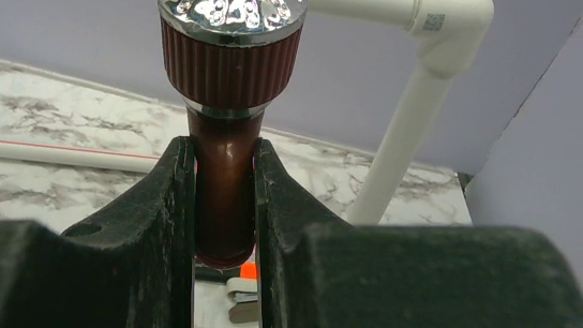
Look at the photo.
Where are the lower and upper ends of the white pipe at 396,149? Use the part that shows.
357,226 and 436,70
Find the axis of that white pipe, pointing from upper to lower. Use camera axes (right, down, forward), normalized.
[-0.23, 0.70, 0.68]
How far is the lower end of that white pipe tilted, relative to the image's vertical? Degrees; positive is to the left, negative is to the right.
27
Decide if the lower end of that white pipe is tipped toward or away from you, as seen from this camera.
Away
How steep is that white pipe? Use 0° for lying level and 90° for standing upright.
89 deg
